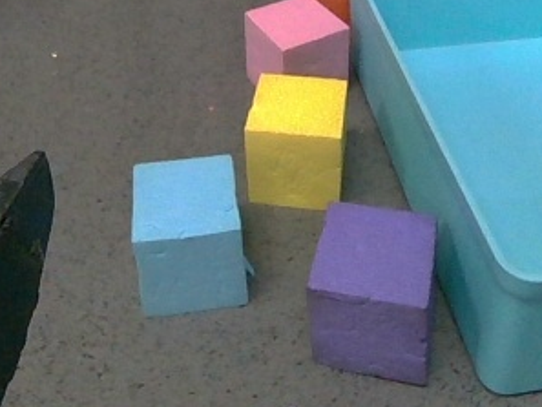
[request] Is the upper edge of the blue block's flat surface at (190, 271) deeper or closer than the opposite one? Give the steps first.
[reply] Normal (right, down, forward): [0.14, 0.70, -0.70]
Result: Closer
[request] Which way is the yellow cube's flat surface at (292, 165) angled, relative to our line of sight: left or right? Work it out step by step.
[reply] Normal (right, down, forward): [-0.20, 0.73, -0.65]
Result: Left
